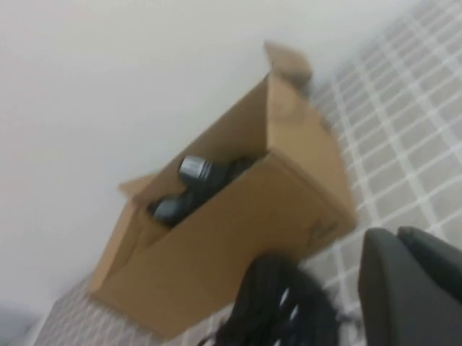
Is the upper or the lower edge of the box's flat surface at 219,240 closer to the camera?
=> upper
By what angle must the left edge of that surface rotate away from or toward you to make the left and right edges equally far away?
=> turn it 6 degrees toward me
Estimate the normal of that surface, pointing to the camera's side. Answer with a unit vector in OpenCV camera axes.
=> x=-0.05, y=0.59, z=-0.81
